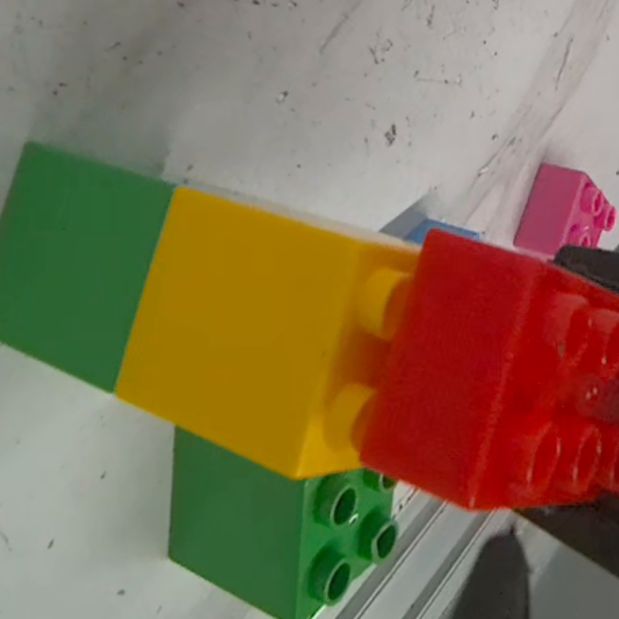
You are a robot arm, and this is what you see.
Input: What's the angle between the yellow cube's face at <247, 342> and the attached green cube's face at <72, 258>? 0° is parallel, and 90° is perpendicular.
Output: 2°
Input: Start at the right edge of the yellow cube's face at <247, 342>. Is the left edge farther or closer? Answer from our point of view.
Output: Farther
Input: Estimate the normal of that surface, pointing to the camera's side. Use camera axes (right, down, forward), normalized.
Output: (-0.60, -0.05, -0.80)
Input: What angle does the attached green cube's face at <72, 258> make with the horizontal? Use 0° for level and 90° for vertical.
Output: 88°
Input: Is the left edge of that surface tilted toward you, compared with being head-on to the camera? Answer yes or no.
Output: No
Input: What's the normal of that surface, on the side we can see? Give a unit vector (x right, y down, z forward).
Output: (-0.59, -0.01, -0.81)
